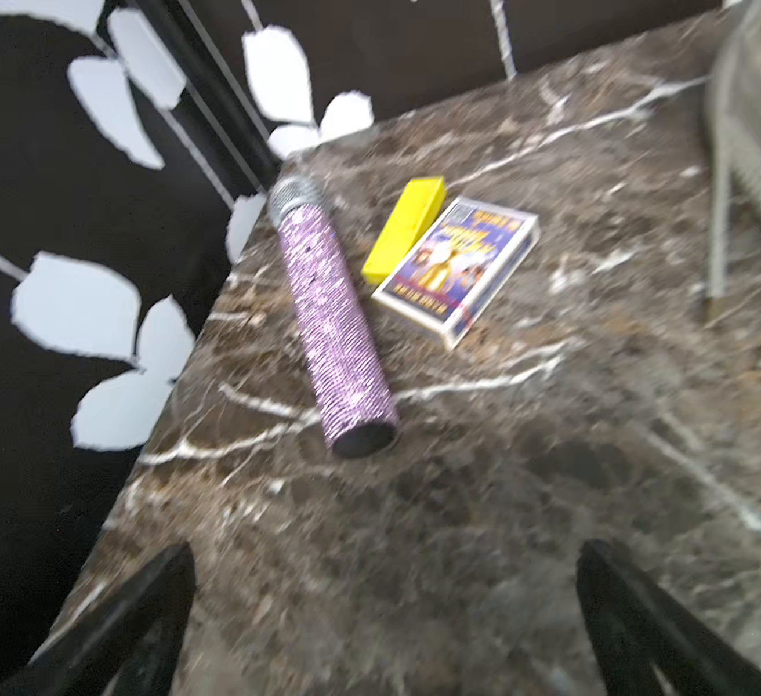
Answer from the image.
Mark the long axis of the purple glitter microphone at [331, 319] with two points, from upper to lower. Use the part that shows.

[292, 176] and [369, 454]

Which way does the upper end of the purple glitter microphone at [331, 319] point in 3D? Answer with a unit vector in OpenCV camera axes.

[-0.28, -0.73, 0.63]

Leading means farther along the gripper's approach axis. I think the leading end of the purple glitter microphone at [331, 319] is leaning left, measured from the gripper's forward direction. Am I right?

Yes

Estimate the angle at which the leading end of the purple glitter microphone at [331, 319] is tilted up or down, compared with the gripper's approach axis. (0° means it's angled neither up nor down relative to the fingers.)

Up by 21 deg

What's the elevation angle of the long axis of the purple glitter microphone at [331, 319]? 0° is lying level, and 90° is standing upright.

3 deg

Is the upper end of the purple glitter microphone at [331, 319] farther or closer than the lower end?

Farther

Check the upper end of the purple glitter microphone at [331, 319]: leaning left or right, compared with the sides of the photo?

Left

